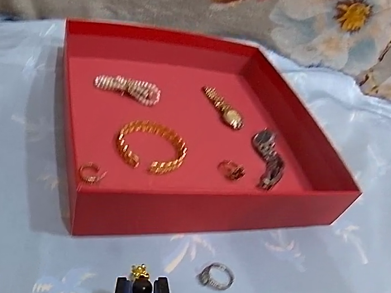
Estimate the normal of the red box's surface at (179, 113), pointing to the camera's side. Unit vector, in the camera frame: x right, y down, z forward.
x=0.34, y=-0.71, z=-0.62
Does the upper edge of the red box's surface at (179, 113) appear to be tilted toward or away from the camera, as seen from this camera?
away from the camera
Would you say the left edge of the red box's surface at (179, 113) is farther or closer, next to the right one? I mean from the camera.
closer
